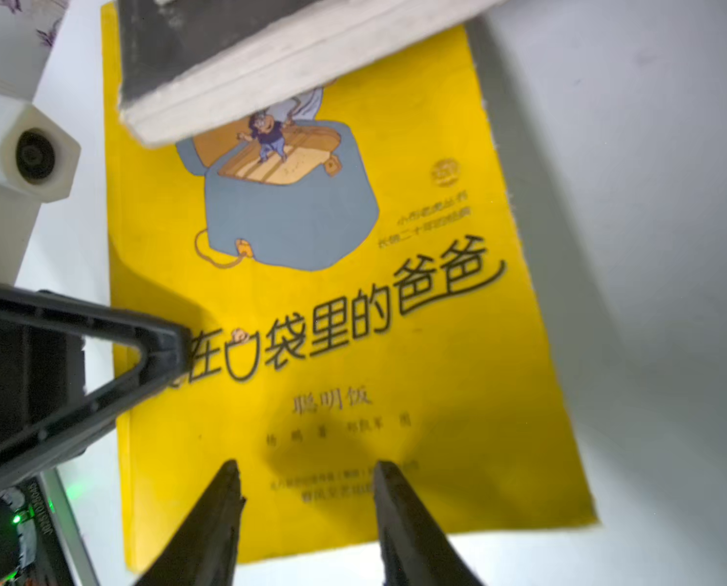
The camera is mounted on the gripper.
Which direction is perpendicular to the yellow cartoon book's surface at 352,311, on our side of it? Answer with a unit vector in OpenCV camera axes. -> [-0.12, -0.15, -0.98]
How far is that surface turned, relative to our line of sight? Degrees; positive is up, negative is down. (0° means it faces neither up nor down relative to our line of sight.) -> 6
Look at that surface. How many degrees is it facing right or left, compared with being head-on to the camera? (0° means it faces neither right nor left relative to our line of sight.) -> 9 degrees left
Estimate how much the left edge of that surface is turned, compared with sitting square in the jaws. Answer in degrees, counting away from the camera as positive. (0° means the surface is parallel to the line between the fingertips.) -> 17
